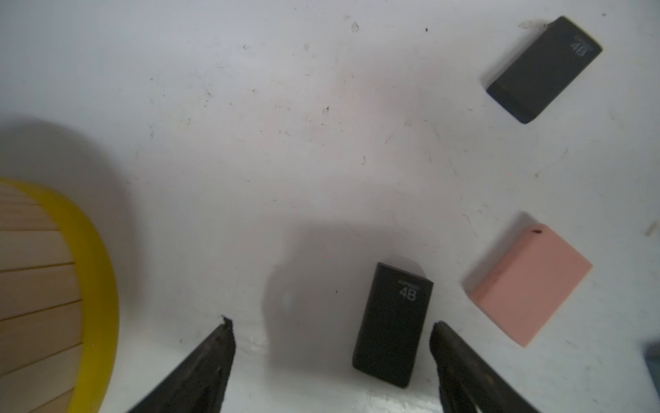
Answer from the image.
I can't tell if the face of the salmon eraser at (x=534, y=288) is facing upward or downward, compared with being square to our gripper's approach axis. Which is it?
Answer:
up
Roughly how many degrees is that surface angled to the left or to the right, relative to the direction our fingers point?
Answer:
left by 7 degrees
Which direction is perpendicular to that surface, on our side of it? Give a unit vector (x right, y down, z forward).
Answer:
x=-0.10, y=-0.09, z=-0.99
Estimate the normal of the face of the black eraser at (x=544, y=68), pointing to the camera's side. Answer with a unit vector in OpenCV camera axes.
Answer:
x=-0.07, y=-0.06, z=-1.00
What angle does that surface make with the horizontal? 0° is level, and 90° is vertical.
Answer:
3 degrees
